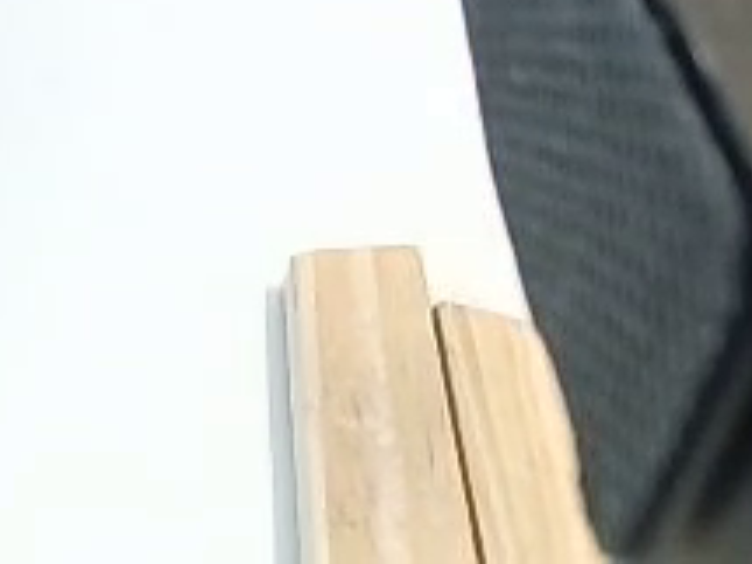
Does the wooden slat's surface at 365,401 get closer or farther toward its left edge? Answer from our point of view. Closer.
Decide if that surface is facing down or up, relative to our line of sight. Up.
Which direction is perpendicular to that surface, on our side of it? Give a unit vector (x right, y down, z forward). x=0.18, y=-0.55, z=-0.81
